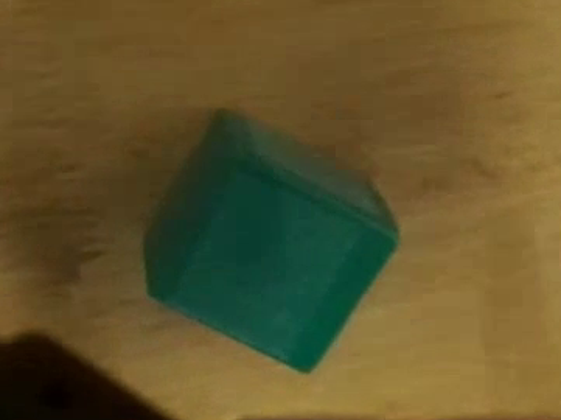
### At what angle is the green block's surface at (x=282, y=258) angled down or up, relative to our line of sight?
22 degrees down

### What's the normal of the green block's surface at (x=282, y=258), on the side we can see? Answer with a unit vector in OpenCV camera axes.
(0.09, 0.33, -0.94)

